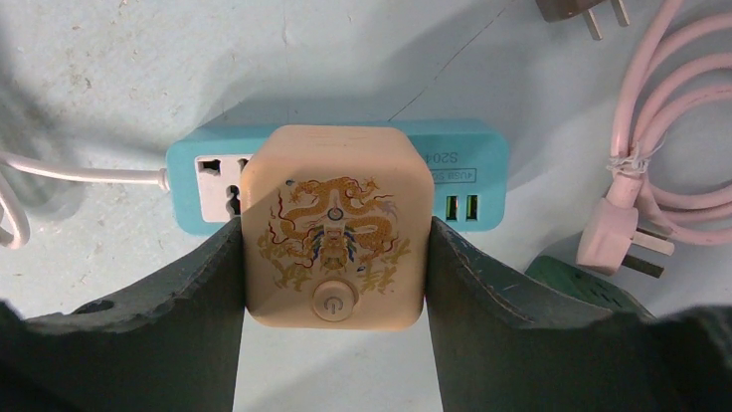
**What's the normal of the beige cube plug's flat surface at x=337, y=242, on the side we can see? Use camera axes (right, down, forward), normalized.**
x=0.07, y=0.31, z=-0.95

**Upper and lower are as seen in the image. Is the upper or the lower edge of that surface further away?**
Lower.

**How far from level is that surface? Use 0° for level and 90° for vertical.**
4°.

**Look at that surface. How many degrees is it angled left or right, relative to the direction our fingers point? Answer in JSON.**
{"direction": "right", "degrees": 1}

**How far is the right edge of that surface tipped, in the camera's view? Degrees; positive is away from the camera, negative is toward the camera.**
0

